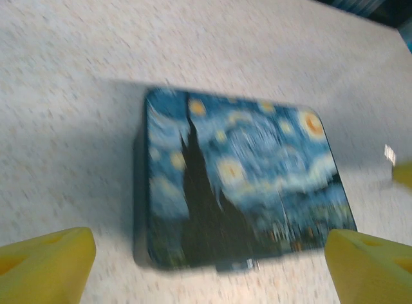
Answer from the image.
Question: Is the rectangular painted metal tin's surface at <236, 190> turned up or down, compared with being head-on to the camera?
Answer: Up.

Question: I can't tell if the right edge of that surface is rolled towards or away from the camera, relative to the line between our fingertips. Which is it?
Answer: Away from the camera.

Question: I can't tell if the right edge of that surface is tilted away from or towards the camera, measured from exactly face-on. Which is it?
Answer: Away from the camera.

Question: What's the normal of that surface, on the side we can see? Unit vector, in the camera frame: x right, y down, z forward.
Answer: [0.38, -0.39, -0.84]

